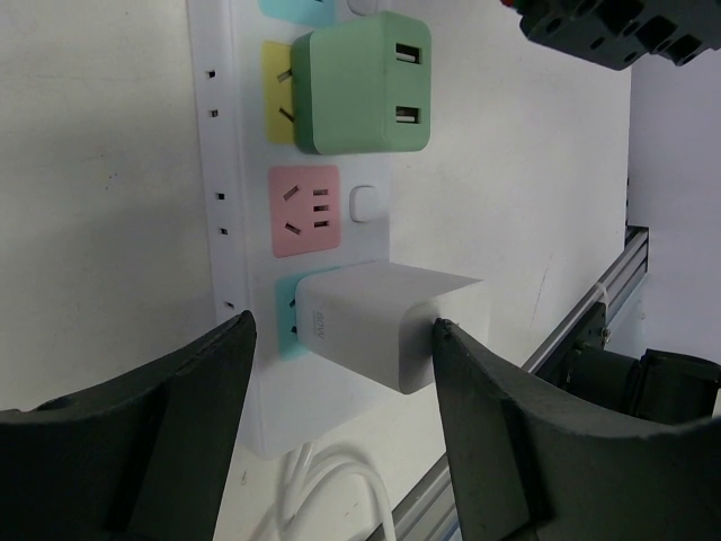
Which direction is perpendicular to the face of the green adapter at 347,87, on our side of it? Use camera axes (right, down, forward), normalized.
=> x=-0.66, y=0.16, z=-0.74
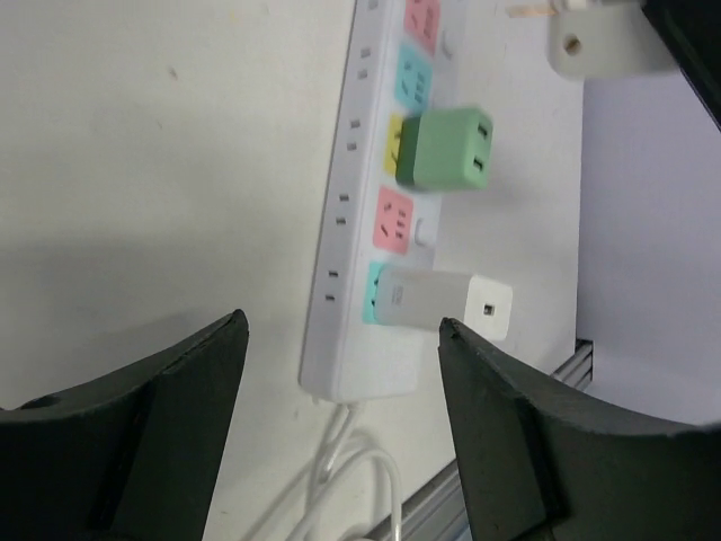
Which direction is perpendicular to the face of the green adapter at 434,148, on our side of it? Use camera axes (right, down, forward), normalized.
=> x=-0.63, y=-0.13, z=-0.76
